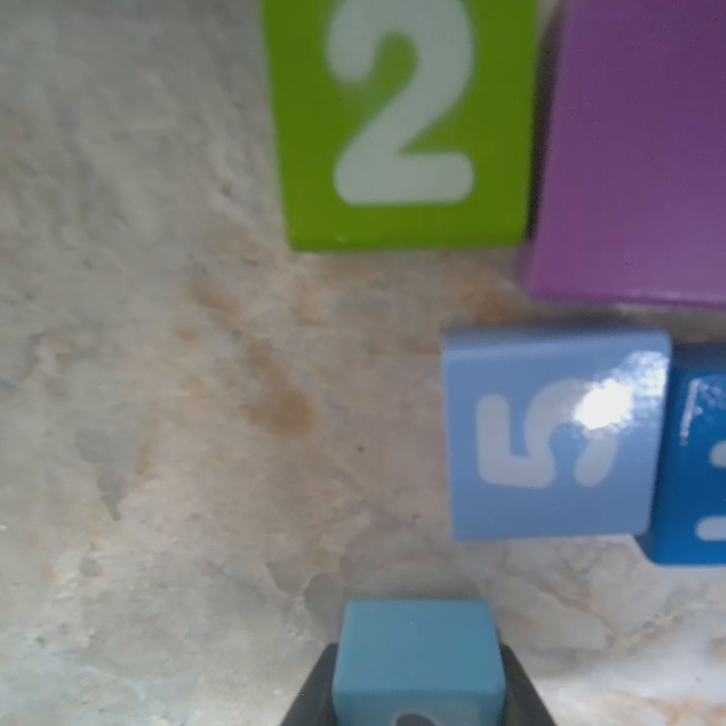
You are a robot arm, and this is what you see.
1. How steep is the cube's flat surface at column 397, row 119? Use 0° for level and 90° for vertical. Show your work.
Normal (right, down, forward): [-0.18, 0.31, -0.93]
Up: [-0.18, 0.28, -0.94]
Result: 1 deg
